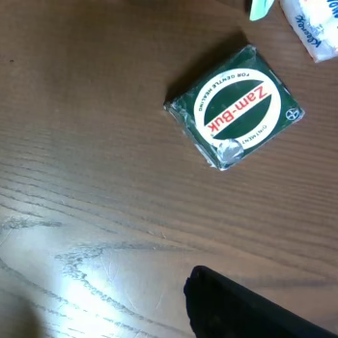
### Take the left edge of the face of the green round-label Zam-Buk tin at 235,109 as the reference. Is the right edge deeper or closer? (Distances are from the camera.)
deeper

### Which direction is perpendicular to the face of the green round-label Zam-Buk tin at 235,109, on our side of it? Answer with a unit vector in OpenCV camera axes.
[0.25, 0.15, -0.96]

